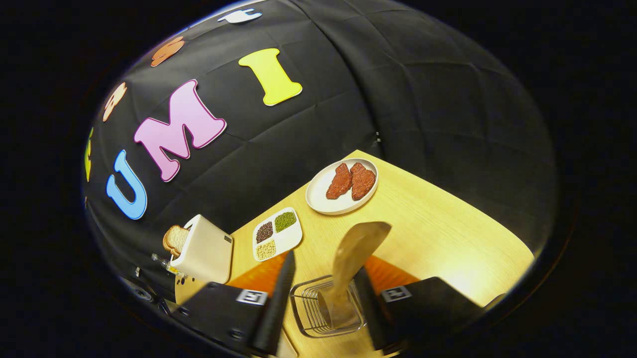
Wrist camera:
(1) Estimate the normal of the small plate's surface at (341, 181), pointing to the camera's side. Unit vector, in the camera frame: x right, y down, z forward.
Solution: [-0.57, -0.63, -0.52]
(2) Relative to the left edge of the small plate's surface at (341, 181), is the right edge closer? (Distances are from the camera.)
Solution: Yes.
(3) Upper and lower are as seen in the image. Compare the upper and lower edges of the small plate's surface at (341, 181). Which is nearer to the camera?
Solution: The lower edge.
